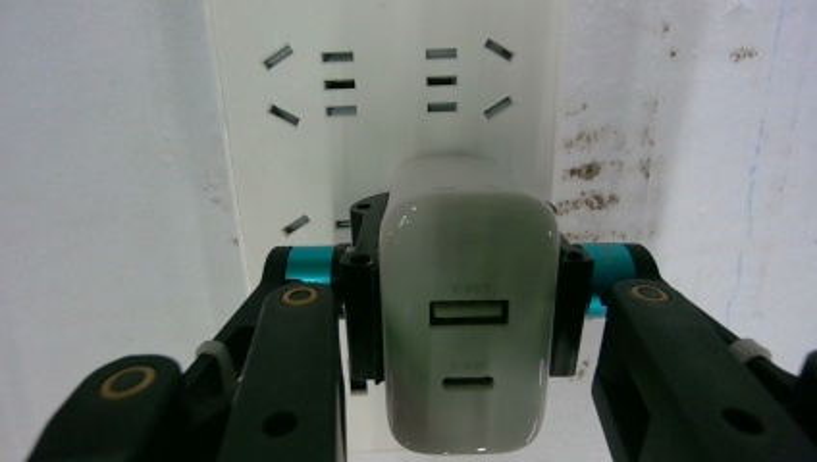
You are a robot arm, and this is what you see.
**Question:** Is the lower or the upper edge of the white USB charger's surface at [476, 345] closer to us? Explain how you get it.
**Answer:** Normal (right, down, forward): [-0.01, 0.26, -0.97]
Result: upper

